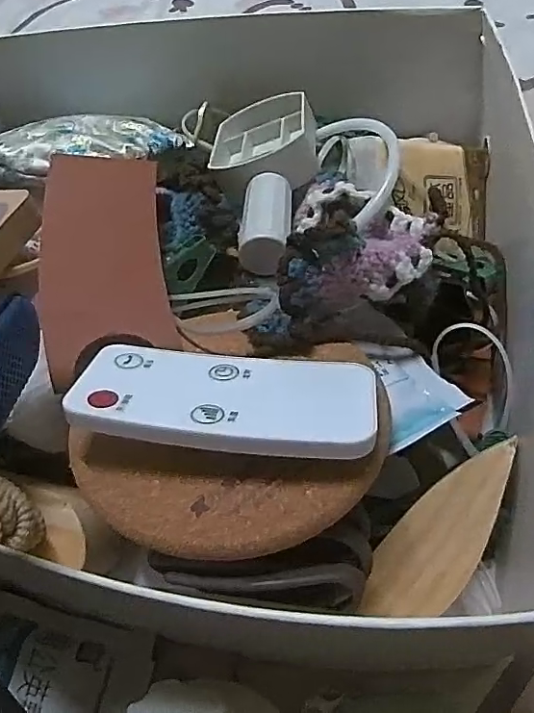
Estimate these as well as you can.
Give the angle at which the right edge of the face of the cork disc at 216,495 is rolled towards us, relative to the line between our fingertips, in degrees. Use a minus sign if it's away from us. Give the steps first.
Normal (right, down, forward): [-0.13, -0.61, -0.78]
Line between the fingertips: [1.00, 0.01, -0.04]
Result: 6
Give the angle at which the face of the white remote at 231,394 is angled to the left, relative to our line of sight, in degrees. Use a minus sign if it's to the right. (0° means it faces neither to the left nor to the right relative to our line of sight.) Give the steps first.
Normal (right, down, forward): [-0.02, -0.84, -0.54]
Result: 4
